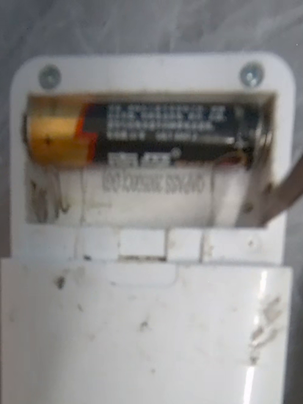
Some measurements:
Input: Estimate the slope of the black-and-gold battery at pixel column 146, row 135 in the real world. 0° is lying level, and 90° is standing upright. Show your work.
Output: Ends: right column 268, row 136; left column 24, row 134
Axis, left to right (right, down, forward): (1.00, 0.02, -0.02)
Up: (-0.24, -0.20, -0.95)
Result: 13°.
